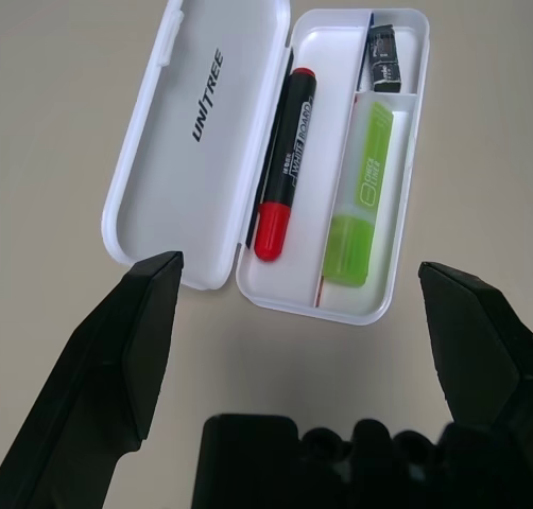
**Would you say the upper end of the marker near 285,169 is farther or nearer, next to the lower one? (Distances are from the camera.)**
Farther

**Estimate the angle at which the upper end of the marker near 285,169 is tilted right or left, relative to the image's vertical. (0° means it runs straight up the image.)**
13 degrees right

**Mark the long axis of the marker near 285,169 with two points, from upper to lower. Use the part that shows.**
307,69 and 263,261

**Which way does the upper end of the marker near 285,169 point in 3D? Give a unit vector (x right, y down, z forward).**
[0.22, -0.96, 0.19]

